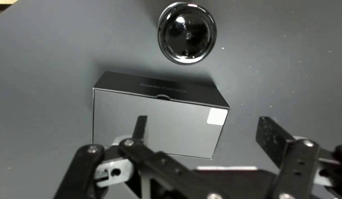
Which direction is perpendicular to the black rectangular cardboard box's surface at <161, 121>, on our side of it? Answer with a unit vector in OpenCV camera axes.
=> x=0.06, y=0.42, z=-0.91
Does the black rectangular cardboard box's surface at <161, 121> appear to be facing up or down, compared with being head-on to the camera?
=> down
